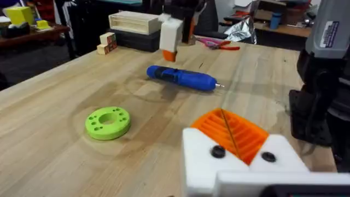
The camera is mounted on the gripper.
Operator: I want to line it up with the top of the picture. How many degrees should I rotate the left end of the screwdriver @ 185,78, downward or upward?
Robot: turn it 13° downward
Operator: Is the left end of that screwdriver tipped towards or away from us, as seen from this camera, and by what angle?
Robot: 21° away from us
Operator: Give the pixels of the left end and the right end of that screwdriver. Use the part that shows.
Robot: 147,69 and 223,87
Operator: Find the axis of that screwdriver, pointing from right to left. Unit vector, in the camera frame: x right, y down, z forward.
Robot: (-0.90, -0.25, 0.36)
